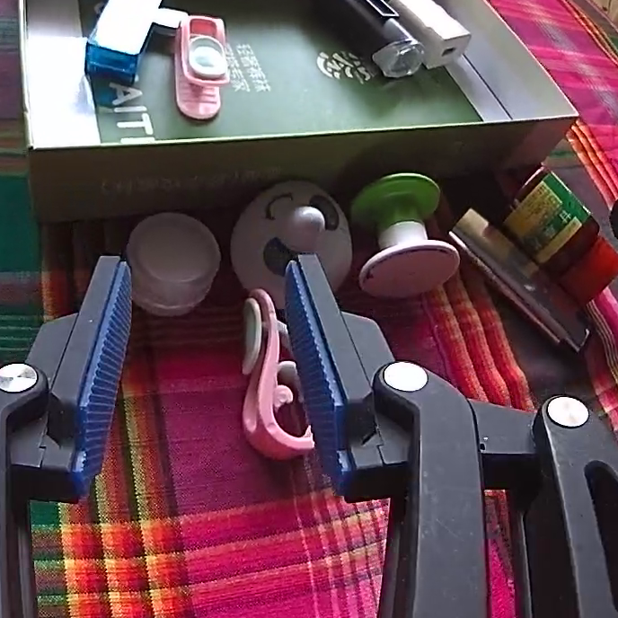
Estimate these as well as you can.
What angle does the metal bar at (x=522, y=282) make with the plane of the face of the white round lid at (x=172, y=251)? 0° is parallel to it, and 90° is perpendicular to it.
1 degree
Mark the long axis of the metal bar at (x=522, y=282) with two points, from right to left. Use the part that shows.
(x=584, y=345) and (x=457, y=219)
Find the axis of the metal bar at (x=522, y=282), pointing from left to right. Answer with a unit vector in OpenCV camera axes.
x=0.67, y=0.73, z=-0.12
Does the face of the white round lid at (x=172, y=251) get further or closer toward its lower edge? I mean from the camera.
closer
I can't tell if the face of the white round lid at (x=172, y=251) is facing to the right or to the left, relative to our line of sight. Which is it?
to the right
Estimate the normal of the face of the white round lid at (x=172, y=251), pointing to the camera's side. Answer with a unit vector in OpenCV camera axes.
x=0.33, y=-0.42, z=-0.85
